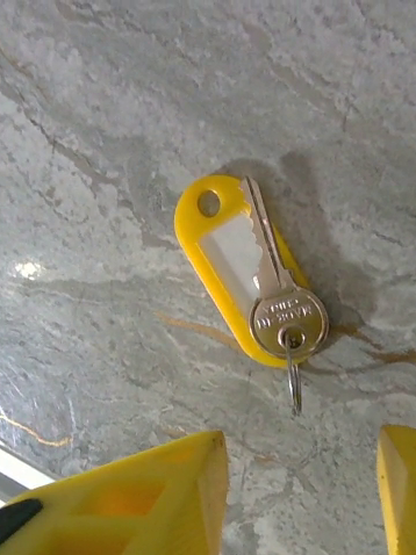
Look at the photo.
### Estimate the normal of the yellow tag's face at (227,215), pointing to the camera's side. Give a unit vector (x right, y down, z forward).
[-0.29, 0.22, -0.93]

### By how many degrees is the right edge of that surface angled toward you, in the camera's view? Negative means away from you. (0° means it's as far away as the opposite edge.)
15

